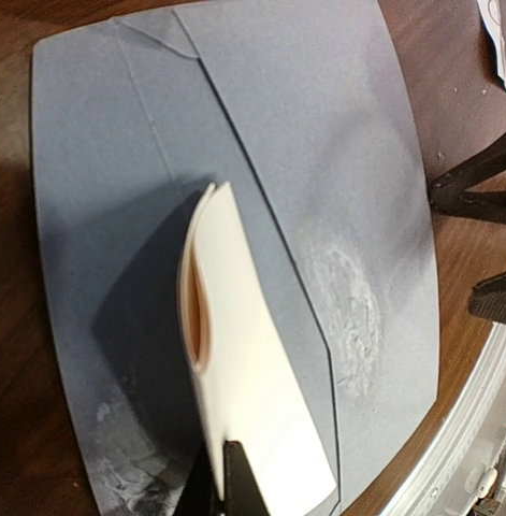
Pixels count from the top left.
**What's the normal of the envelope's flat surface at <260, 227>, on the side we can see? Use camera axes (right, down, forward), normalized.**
(0.60, 0.14, -0.79)

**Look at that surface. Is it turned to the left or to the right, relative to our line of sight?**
right

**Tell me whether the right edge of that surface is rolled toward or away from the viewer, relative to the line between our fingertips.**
away

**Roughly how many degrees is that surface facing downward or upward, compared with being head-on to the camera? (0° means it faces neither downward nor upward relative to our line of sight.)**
5 degrees down

